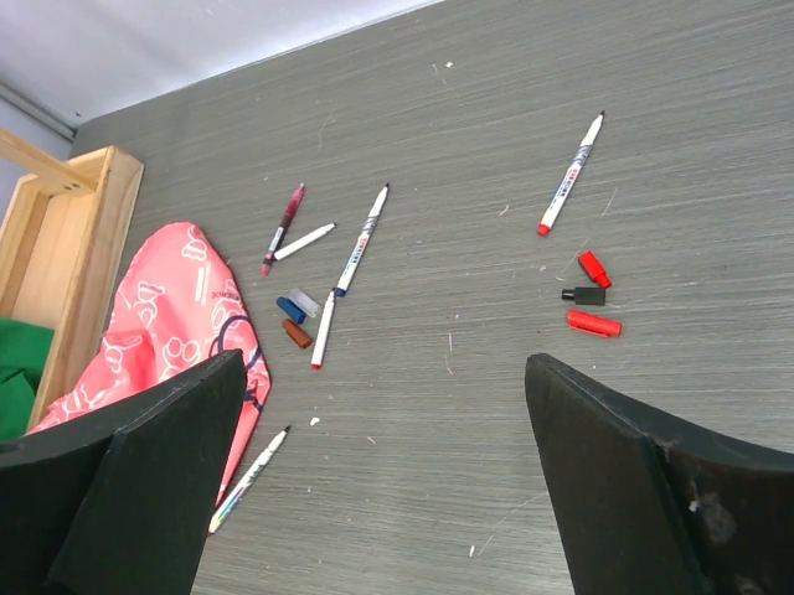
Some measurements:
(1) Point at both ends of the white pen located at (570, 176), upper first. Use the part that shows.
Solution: (603, 112) and (540, 235)
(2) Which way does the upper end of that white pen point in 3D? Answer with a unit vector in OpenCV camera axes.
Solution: (0.48, -0.86, 0.17)
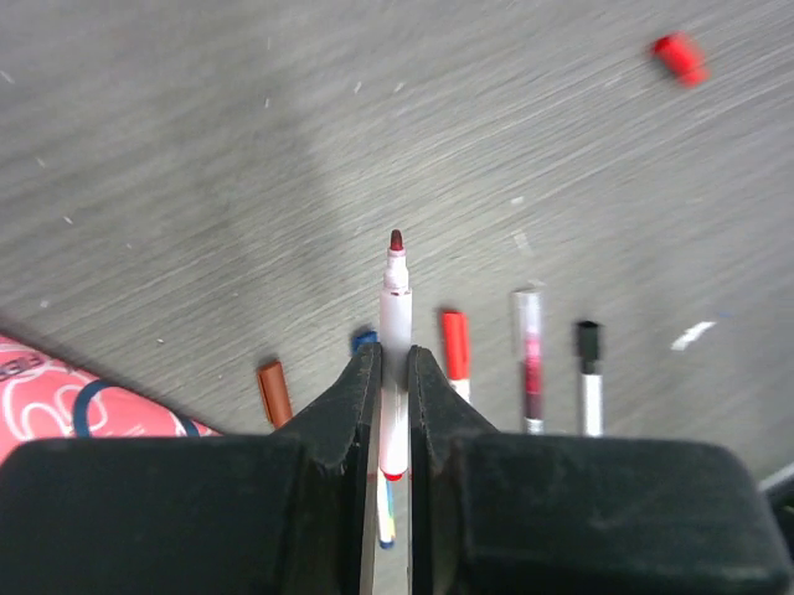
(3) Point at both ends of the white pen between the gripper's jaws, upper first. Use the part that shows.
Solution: (397, 231) and (393, 480)
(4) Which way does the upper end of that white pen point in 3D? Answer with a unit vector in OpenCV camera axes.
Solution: (0.02, -0.89, -0.45)
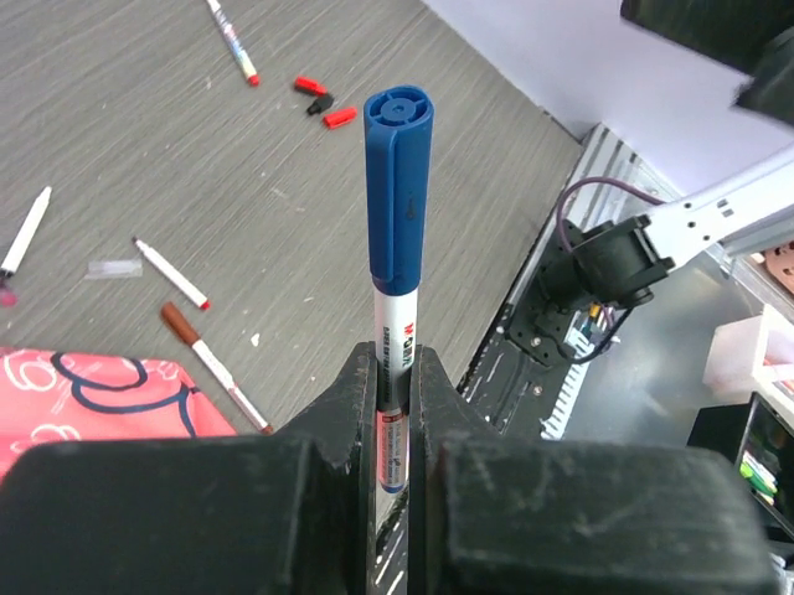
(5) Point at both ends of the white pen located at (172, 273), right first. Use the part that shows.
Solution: (209, 307) and (132, 237)
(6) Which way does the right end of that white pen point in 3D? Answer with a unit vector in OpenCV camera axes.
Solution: (0.73, 0.68, 0.06)
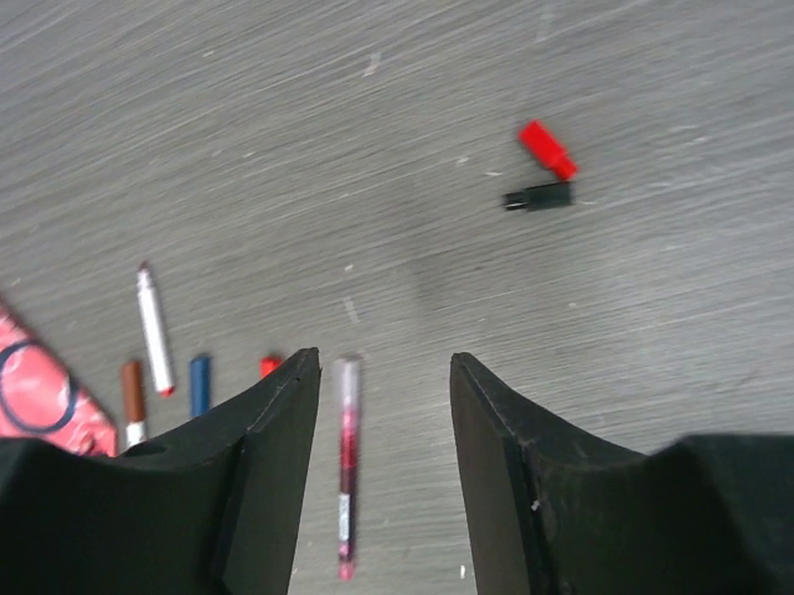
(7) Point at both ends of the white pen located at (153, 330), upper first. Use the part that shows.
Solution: (141, 262) and (166, 397)
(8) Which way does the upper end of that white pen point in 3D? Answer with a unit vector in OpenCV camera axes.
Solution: (-0.15, -0.99, -0.06)
